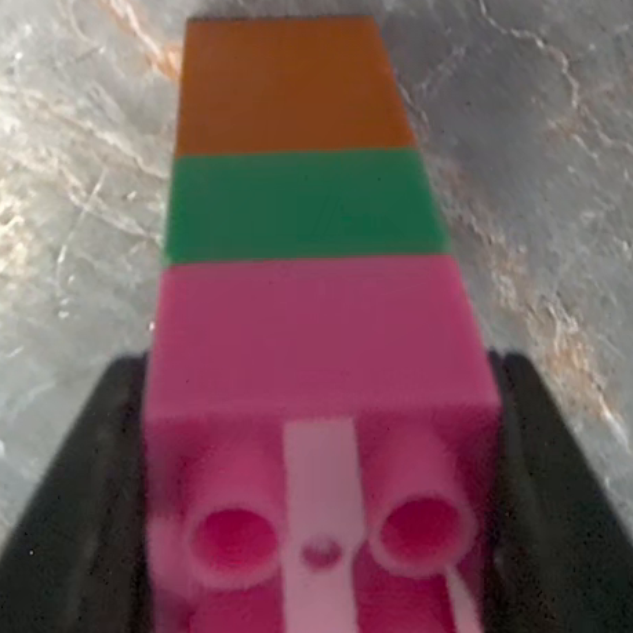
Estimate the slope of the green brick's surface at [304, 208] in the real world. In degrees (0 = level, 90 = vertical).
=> 88 degrees.
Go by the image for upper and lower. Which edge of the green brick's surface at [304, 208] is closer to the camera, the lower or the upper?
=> Lower.
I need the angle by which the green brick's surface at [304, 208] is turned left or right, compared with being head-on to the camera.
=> Left by 1 degree.
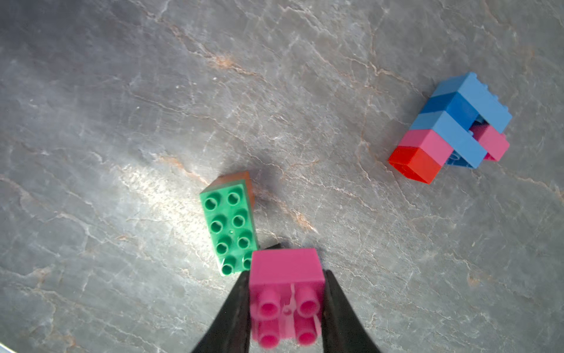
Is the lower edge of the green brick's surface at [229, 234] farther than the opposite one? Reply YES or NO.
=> YES
